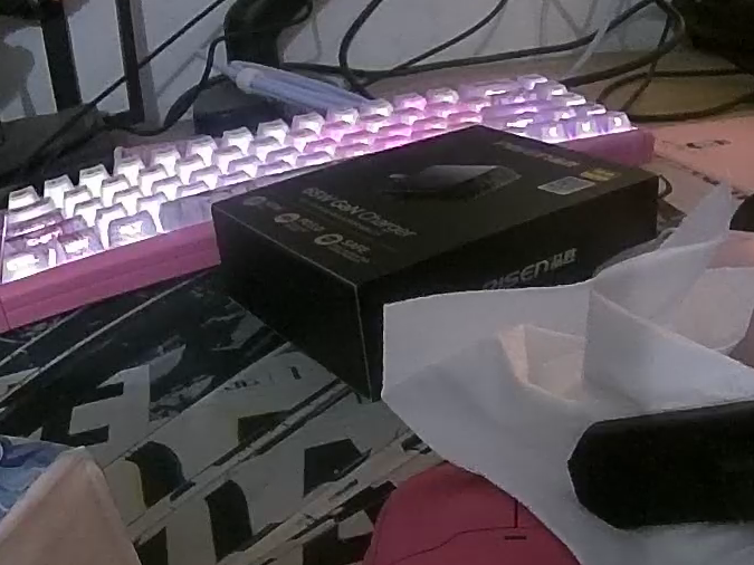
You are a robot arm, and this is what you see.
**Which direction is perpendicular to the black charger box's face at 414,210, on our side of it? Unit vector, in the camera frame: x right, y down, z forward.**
[-0.11, -0.90, -0.43]

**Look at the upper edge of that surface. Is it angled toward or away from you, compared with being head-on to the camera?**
away

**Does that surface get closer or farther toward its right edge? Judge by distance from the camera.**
closer

